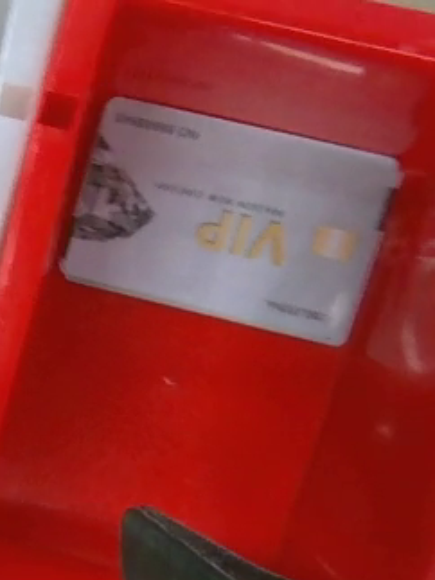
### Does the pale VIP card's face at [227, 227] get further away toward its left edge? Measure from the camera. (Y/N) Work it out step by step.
Normal (right, down, forward): (0.24, -0.01, -0.97)
Result: N

